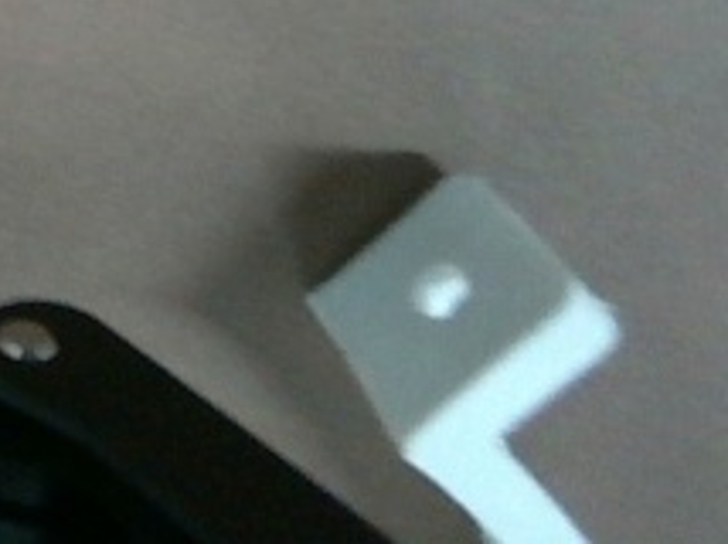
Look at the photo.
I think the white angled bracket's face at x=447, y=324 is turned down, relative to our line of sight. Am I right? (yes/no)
No
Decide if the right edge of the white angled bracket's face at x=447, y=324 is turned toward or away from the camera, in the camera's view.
Toward the camera
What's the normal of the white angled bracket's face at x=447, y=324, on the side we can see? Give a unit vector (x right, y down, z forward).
(-0.58, -0.51, -0.64)
